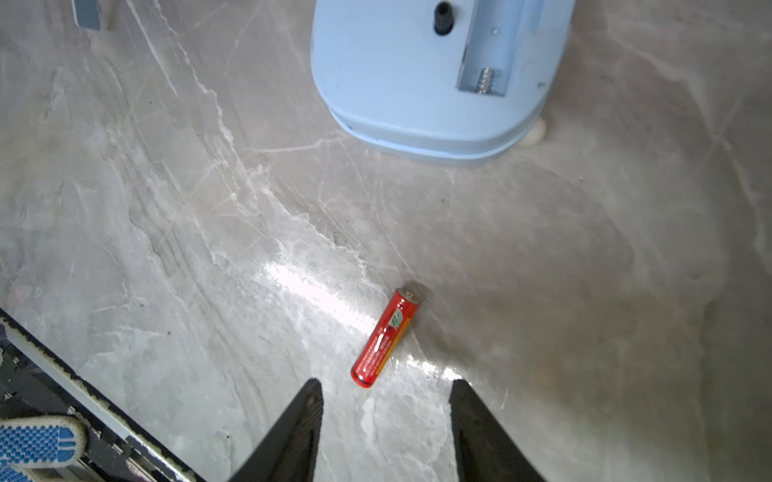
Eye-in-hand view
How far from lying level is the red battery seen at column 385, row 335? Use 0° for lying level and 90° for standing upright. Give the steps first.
Ends: lower column 357, row 384; upper column 410, row 291
Axis, upper to lower (right, down, forward): (-0.51, 0.86, 0.08)
Up: (-0.21, 0.06, -0.98)
Result: 4 deg
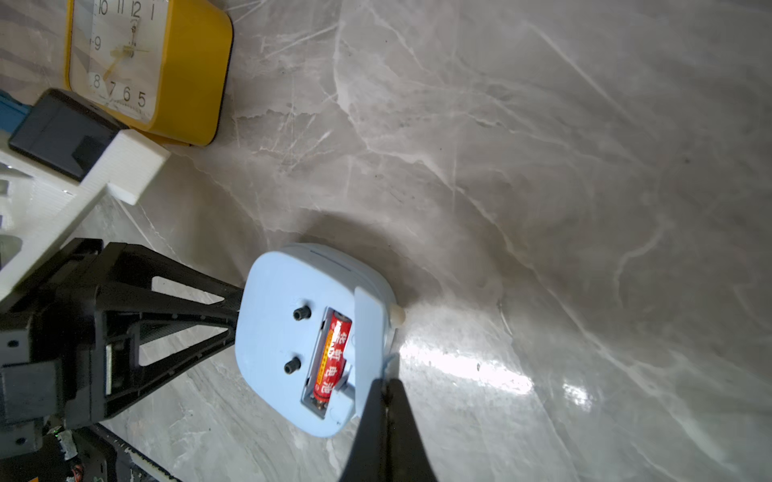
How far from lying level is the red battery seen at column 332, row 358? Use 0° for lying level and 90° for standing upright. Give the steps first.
Ends: upper column 343, row 313; lower column 319, row 408
Axis, lower to upper (right, down, forward): (0.27, -0.96, -0.13)
Up: (-0.39, 0.07, -0.92)
Result: 3 deg
